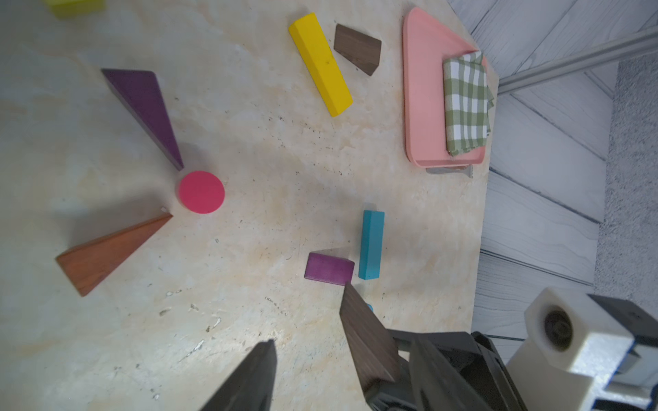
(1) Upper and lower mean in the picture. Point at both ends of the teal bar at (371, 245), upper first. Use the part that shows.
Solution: (374, 210) and (368, 280)
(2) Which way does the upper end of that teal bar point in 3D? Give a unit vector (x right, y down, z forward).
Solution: [0.10, -0.99, 0.04]
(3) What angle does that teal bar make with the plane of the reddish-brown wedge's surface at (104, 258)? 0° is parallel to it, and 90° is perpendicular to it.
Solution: 1 deg
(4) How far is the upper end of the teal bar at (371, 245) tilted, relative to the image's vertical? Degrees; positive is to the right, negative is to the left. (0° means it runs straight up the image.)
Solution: 5
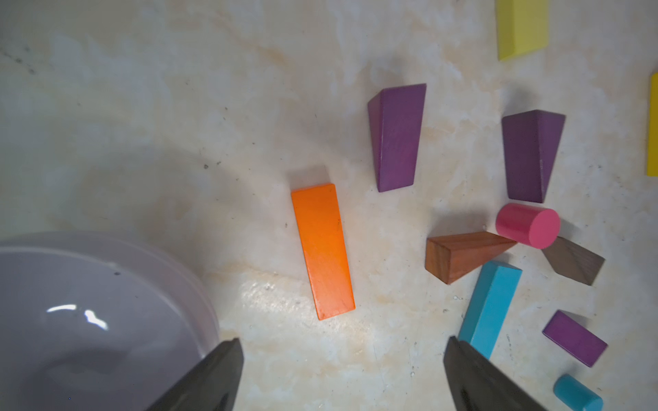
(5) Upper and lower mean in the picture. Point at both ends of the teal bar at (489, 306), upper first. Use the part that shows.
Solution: (505, 263) and (474, 350)
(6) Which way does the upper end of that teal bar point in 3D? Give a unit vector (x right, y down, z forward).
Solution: [0.23, -0.97, -0.11]
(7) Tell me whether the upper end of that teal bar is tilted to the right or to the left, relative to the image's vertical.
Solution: right
